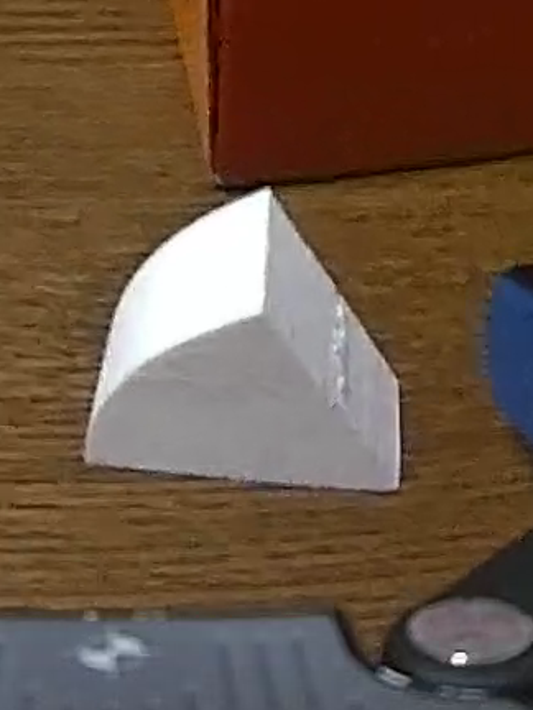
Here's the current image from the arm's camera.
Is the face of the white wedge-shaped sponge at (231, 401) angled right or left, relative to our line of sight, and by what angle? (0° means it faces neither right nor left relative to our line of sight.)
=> left by 6 degrees
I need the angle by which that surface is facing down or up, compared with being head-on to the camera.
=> down by 53 degrees
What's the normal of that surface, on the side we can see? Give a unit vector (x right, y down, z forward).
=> (-0.04, 0.77, -0.63)
